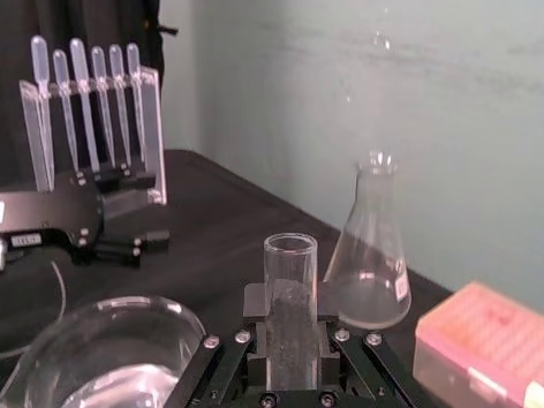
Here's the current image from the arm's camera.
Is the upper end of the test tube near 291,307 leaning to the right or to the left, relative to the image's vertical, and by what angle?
Left by 2 degrees
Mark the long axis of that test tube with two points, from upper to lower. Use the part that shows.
288,233 and 295,390
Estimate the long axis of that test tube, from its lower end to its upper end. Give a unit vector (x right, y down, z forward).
[-0.04, -1.00, -0.04]
